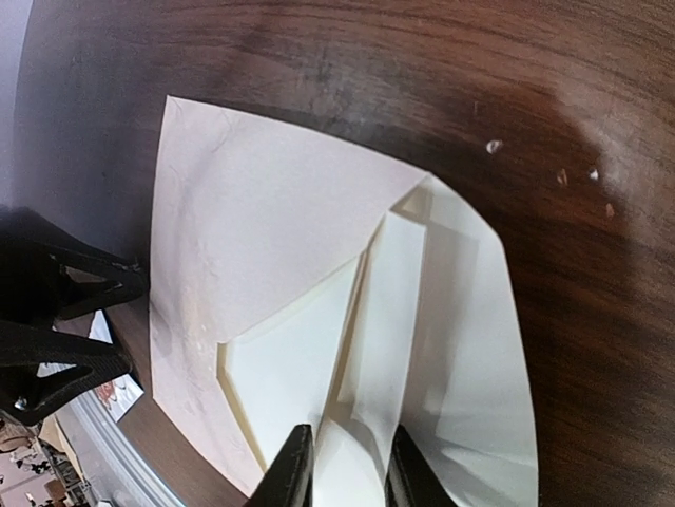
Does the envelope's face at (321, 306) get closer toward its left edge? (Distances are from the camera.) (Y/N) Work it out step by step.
Normal (right, down, forward): (-0.56, 0.15, -0.81)
Result: N
